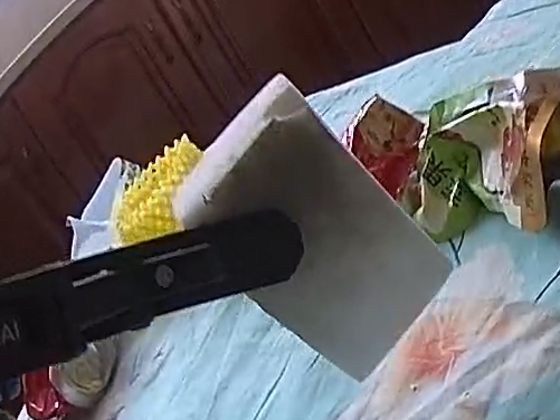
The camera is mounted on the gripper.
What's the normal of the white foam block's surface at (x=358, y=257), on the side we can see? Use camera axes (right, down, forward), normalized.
[0.10, 0.37, -0.92]

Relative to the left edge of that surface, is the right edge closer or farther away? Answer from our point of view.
Farther away.

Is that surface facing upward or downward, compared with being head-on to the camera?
Downward.

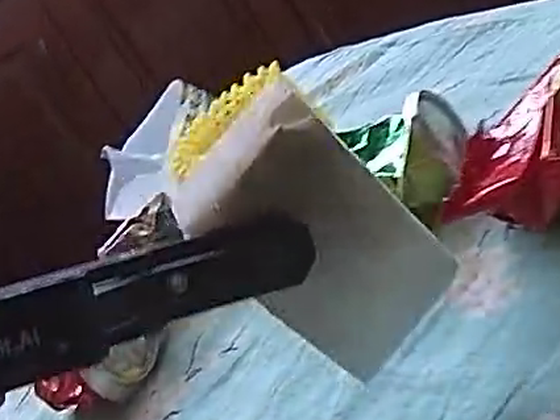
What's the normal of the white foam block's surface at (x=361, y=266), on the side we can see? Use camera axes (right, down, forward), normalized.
[0.10, 0.33, -0.94]

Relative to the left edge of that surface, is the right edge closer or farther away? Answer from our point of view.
Farther away.

